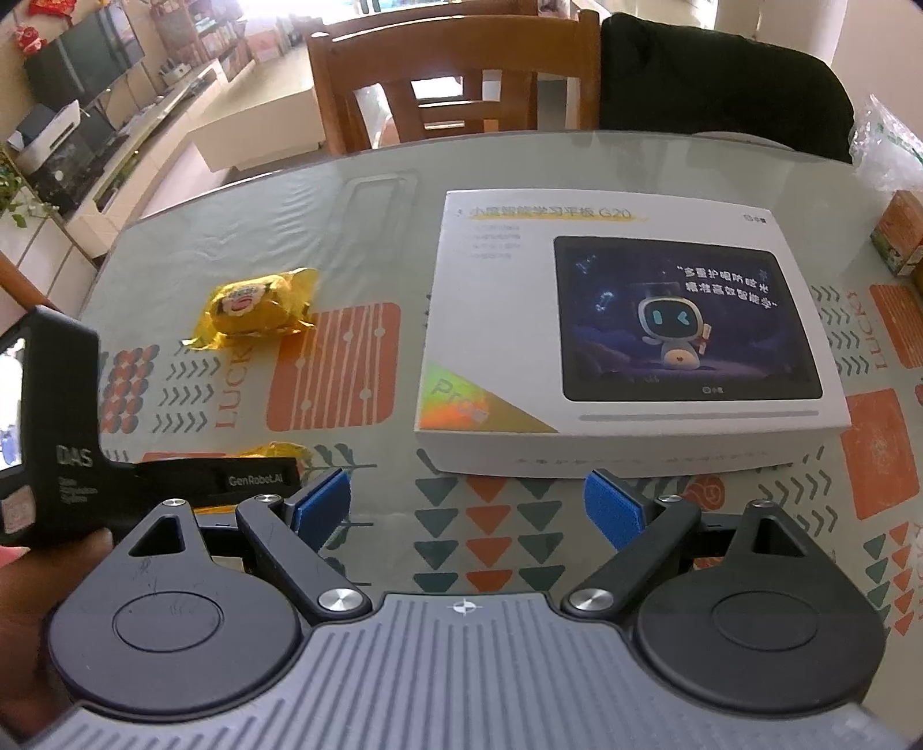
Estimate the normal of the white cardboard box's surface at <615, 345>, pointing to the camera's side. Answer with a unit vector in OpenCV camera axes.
(-0.11, -0.46, -0.88)
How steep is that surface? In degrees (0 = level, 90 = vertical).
0 degrees.
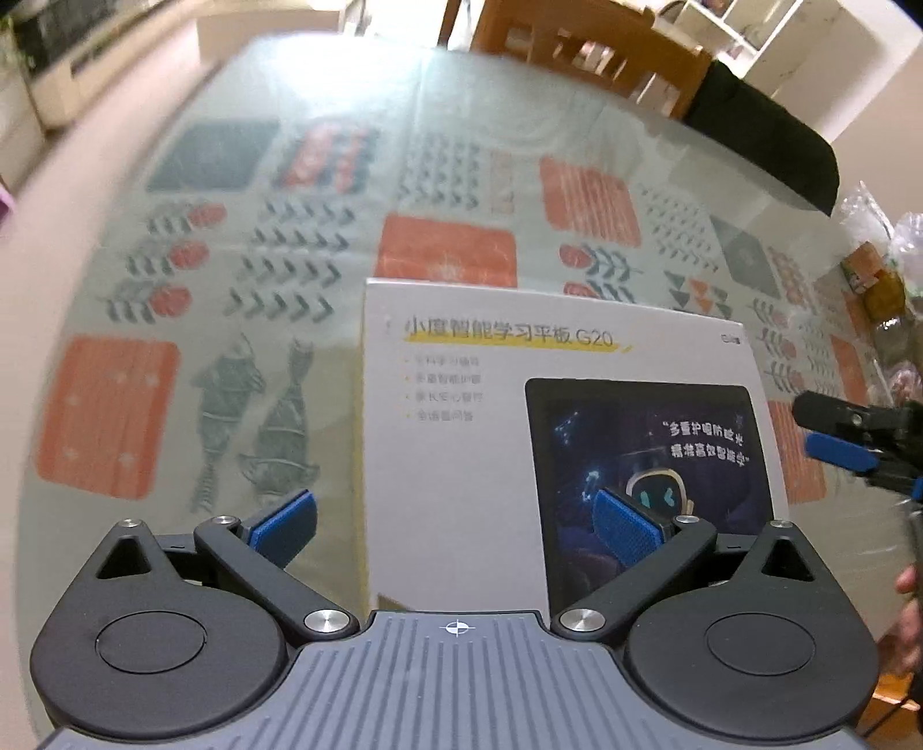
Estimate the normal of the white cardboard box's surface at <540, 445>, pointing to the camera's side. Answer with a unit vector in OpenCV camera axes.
(0.23, -0.39, -0.89)
